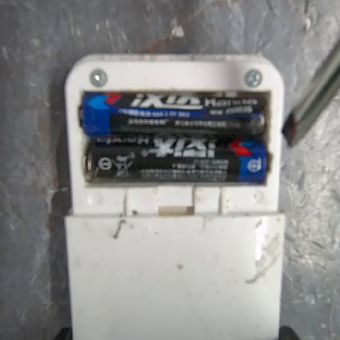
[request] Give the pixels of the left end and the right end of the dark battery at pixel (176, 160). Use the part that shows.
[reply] (85, 159) and (268, 160)
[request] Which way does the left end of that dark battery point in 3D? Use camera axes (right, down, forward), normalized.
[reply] x=-1.00, y=0.00, z=-0.02
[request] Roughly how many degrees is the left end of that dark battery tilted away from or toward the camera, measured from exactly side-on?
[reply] Toward the camera by 2 deg.
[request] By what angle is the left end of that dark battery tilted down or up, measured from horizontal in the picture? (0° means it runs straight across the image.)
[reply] 0 deg.
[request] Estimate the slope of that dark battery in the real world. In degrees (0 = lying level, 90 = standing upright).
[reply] 1 deg.
